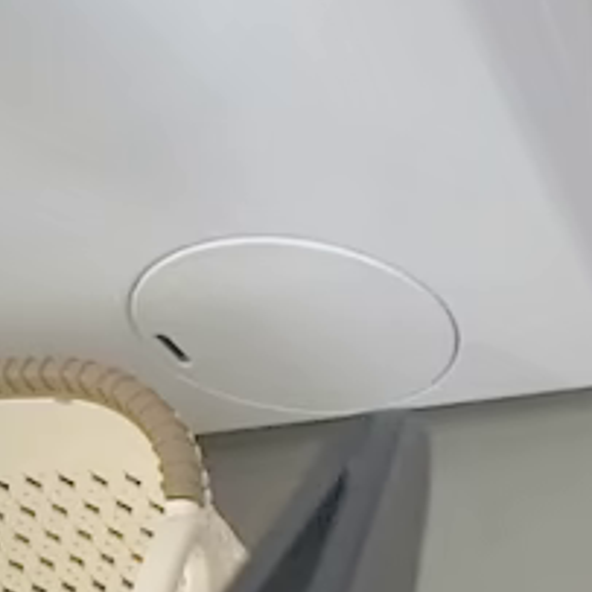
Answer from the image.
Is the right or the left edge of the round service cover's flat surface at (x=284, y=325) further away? Left
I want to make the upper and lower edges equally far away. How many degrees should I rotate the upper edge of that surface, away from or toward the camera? Turn it 58 degrees away from the camera
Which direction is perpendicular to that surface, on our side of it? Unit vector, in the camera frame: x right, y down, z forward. [-0.13, 0.83, -0.55]
